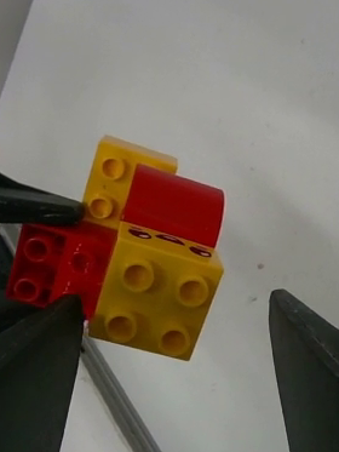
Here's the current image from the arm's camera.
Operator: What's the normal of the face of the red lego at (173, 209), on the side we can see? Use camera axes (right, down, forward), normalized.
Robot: [0.12, -0.29, -0.95]
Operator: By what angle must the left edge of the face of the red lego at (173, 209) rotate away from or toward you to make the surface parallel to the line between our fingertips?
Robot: turn it 10° away from me
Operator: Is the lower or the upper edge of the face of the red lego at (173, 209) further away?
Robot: upper
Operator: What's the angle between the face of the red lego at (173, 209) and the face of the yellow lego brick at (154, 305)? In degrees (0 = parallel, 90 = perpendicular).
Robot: 25°
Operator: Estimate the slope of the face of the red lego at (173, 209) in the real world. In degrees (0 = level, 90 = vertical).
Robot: 55°
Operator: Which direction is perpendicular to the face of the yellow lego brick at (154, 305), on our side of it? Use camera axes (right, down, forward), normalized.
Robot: [0.03, 0.13, -0.99]
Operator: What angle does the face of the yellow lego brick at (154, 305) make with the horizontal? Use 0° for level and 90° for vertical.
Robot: 50°
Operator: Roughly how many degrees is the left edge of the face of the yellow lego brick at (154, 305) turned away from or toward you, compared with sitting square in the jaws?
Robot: 5° toward
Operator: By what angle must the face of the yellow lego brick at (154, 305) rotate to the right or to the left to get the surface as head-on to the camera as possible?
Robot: 0°
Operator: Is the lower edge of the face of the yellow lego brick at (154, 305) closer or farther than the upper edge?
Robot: farther
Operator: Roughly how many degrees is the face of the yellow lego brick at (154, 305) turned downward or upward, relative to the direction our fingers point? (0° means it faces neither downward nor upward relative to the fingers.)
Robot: 41° up
